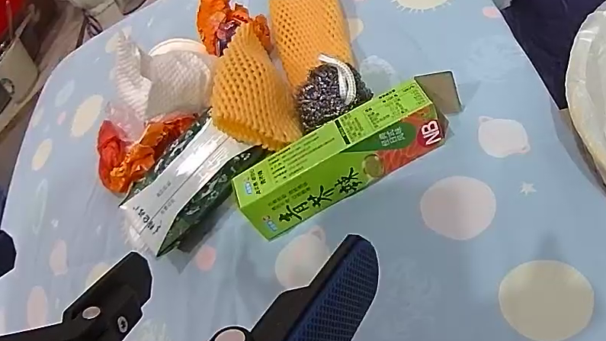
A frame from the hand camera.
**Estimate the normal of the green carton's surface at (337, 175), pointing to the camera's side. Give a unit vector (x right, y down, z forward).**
x=0.24, y=0.61, z=-0.76

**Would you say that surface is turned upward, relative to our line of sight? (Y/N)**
N

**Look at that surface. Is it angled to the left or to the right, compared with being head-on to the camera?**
to the right

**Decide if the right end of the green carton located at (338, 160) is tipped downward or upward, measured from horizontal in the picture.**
upward

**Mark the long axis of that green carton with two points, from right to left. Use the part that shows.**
(436, 107) and (242, 214)

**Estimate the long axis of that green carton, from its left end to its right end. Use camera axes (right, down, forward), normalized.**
x=0.88, y=-0.47, z=-0.10

